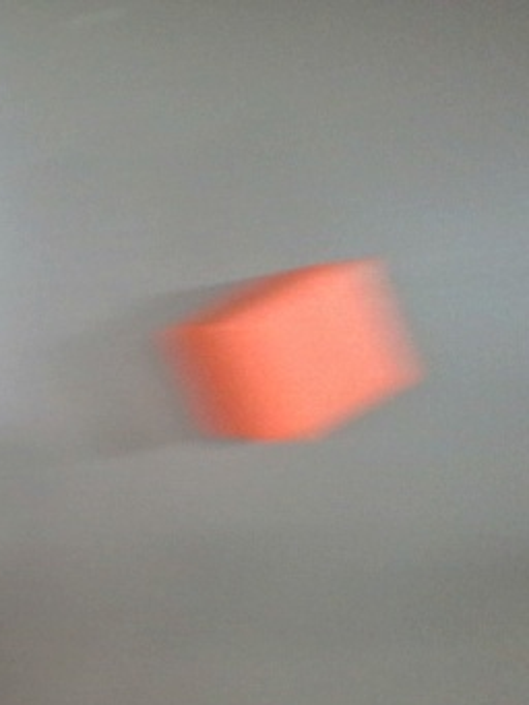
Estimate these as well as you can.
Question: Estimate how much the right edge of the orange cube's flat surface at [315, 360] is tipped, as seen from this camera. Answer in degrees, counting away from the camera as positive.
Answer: 35

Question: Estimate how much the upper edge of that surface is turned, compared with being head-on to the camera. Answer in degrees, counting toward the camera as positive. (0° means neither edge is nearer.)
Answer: 4

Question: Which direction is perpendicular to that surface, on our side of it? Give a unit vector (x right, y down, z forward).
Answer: [0.53, 0.04, -0.85]

